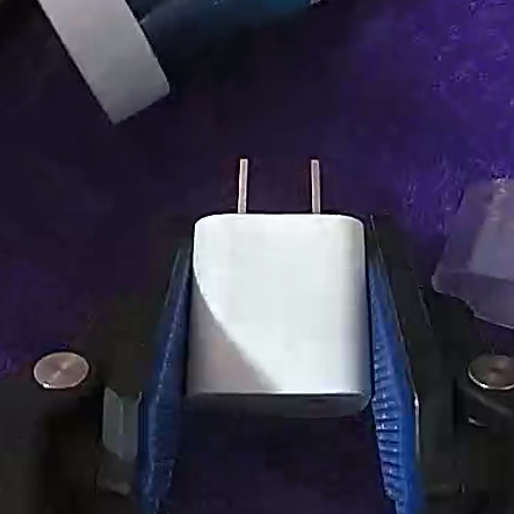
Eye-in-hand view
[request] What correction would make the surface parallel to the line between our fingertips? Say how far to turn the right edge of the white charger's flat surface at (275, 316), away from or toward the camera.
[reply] turn it away from the camera by 2°
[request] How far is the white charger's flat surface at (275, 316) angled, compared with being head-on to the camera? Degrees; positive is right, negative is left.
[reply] -2
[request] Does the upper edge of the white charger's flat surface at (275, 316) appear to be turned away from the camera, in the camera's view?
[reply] yes
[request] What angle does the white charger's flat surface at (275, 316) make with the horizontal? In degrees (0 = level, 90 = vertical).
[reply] 4°
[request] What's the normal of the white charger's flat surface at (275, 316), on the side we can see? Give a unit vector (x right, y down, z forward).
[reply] [-0.06, -0.25, -0.97]
